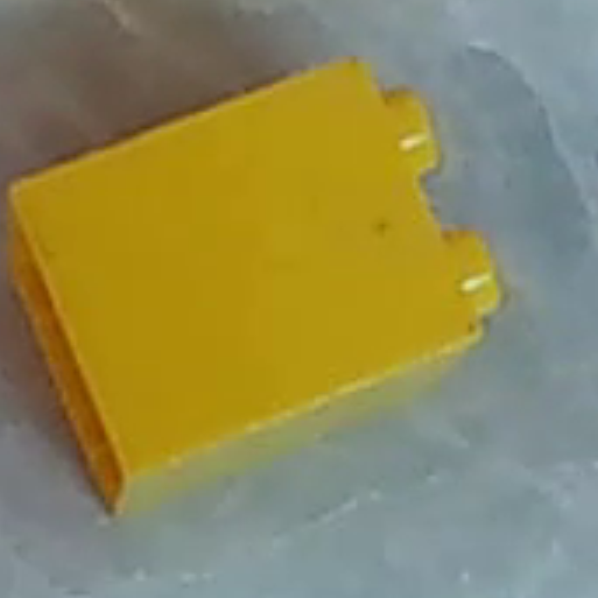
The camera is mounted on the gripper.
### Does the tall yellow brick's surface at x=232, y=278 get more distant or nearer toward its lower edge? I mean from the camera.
Nearer

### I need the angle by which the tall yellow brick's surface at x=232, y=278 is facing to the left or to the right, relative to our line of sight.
Right by 5 degrees

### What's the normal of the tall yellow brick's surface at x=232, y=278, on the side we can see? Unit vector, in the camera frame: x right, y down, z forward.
x=0.11, y=-0.20, z=-0.97

